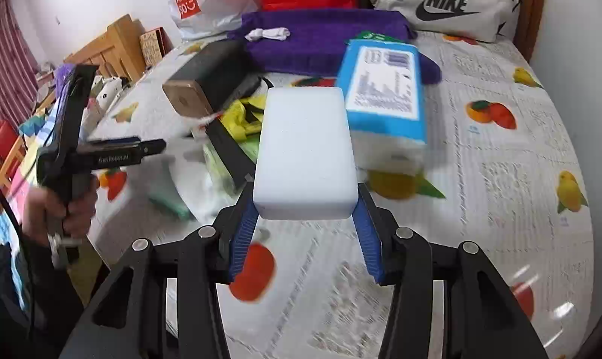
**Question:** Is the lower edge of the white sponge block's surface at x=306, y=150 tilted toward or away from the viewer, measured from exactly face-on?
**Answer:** Toward the viewer.

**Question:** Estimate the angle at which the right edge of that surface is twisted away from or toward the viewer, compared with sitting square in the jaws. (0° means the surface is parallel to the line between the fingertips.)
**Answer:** 0°.

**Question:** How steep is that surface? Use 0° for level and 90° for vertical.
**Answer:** 9°.

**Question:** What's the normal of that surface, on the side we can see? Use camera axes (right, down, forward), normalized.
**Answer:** [-0.01, -0.48, -0.88]

